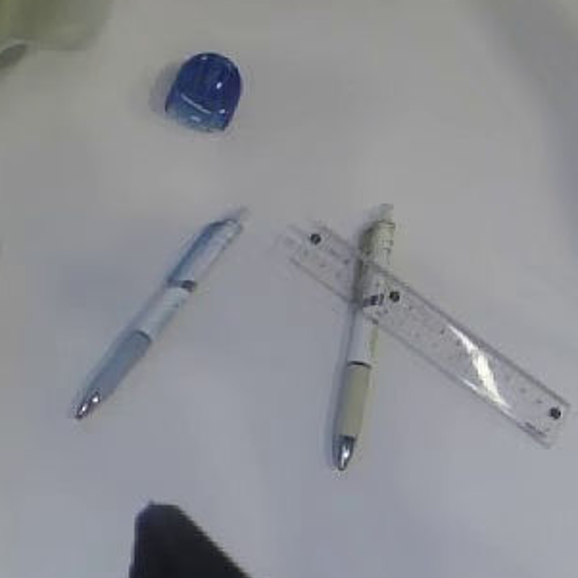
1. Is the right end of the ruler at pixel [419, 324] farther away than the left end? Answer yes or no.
yes
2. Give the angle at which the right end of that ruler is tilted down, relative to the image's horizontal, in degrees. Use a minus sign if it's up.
37
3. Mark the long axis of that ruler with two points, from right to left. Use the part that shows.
[562, 431] and [291, 228]
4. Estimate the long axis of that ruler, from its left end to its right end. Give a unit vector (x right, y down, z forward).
x=0.77, y=0.63, z=0.10
